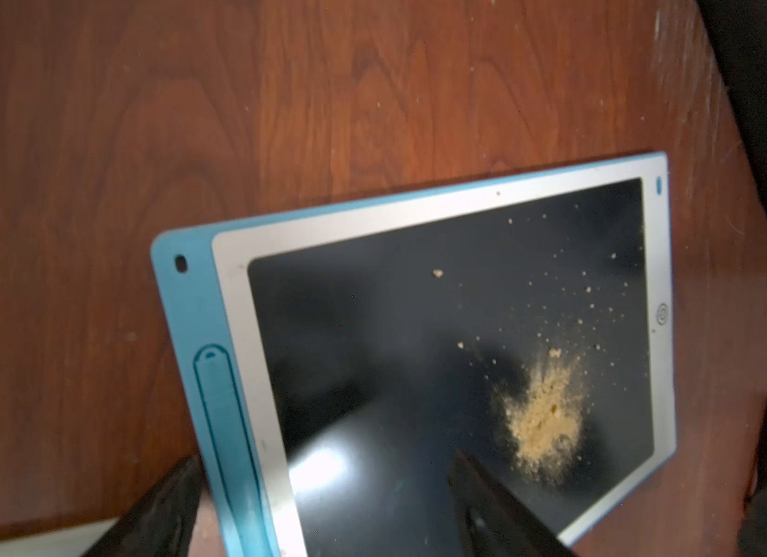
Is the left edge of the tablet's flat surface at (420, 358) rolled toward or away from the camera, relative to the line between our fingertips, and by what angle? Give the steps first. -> Normal (right, down, forward): [0.54, 0.03, -0.84]
Line between the fingertips: [0.98, 0.00, 0.18]
Result: toward the camera by 22 degrees
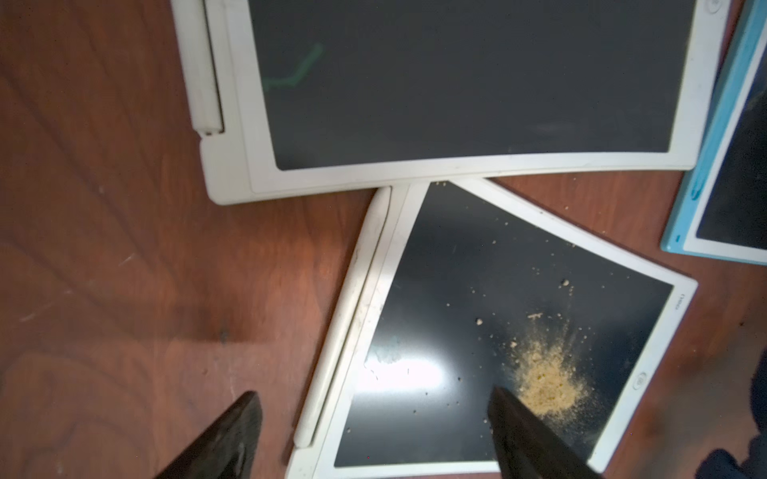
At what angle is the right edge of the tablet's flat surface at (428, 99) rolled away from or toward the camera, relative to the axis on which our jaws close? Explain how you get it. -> Normal (right, down, forward): [0.31, 0.21, -0.93]
Line between the fingertips: [1.00, 0.00, 0.02]
Result: away from the camera by 17 degrees
